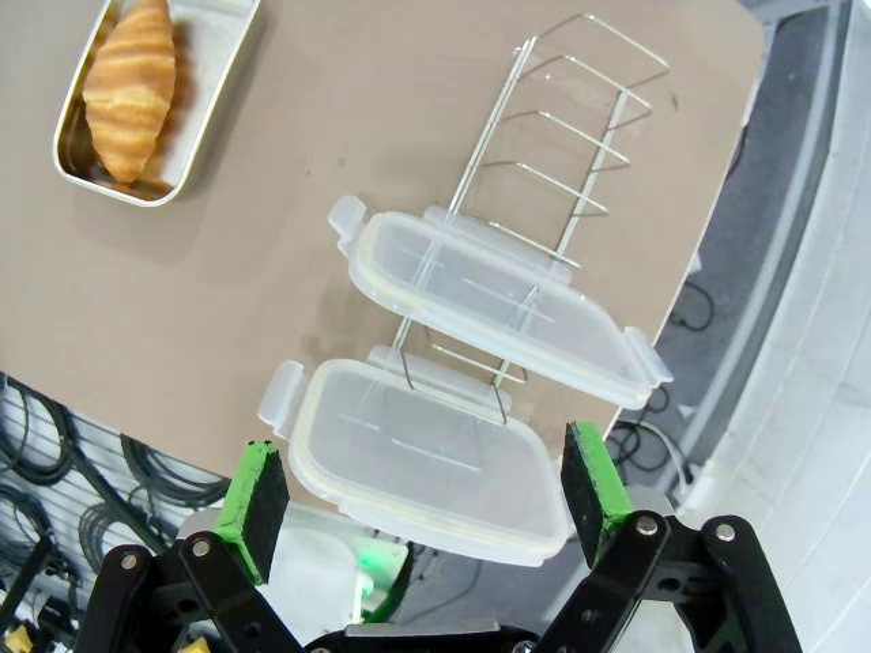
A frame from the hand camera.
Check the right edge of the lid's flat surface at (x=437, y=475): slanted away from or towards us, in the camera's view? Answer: Away.
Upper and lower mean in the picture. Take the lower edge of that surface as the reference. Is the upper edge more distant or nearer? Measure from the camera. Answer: More distant.
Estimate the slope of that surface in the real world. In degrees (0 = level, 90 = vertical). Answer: 77 degrees.
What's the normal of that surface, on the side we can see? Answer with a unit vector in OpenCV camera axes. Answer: (0.39, -0.84, -0.38)
